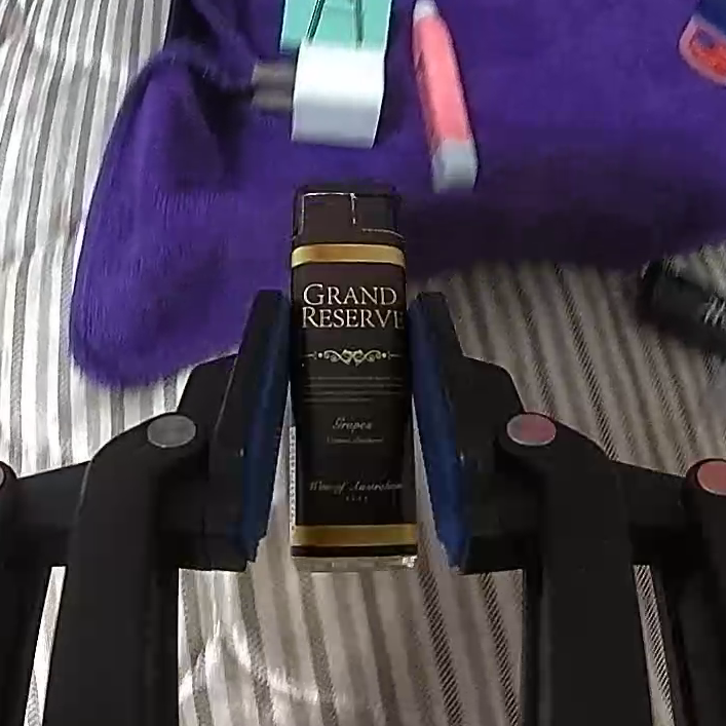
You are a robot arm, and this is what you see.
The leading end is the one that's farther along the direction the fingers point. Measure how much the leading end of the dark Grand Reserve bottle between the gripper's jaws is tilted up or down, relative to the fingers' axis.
up by 44 degrees
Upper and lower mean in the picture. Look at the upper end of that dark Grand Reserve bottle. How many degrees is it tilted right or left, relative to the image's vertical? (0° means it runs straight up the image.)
left by 1 degree
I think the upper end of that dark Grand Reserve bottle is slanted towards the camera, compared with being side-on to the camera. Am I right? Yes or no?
no
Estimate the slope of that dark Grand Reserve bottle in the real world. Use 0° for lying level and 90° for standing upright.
5 degrees
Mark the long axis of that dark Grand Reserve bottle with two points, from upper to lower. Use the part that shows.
<347, 187> and <354, 570>
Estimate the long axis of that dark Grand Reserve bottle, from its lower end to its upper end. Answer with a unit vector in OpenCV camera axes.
(-0.03, -0.98, 0.20)
